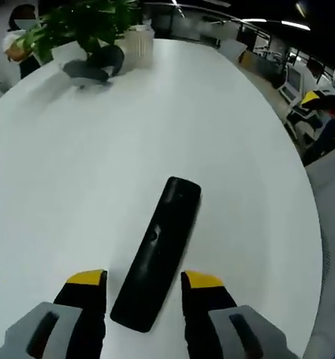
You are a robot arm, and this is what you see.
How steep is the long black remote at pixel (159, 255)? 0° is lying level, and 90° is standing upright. 0°.
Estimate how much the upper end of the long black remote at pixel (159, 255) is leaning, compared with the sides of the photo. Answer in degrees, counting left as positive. -20
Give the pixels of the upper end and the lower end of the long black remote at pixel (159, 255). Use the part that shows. (184, 179) and (129, 328)
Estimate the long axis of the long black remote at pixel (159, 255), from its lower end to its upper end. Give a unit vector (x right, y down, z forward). [0.29, -0.80, 0.53]
